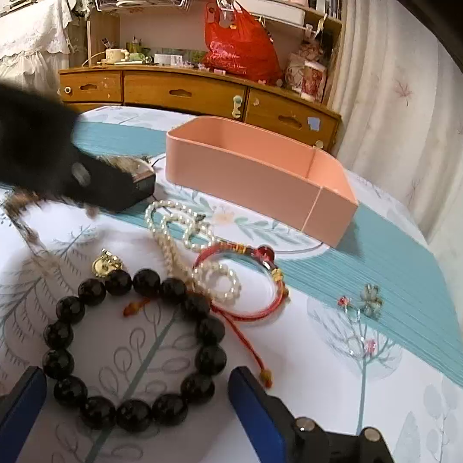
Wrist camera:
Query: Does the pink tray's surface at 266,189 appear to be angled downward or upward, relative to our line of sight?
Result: Down.
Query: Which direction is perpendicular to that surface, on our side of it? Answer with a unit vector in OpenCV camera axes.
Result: (-0.25, 0.53, -0.81)
